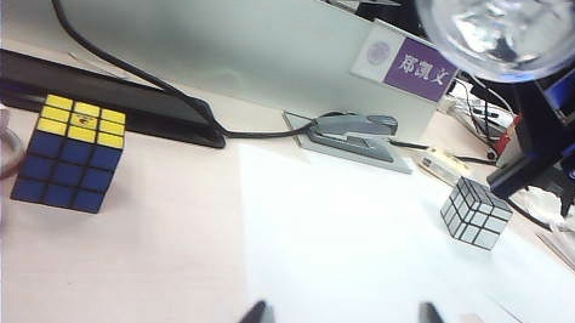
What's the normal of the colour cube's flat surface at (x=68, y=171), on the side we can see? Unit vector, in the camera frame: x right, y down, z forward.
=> [0.23, 0.52, -0.82]
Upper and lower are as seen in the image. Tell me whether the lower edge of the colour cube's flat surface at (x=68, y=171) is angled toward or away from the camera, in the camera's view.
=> away from the camera
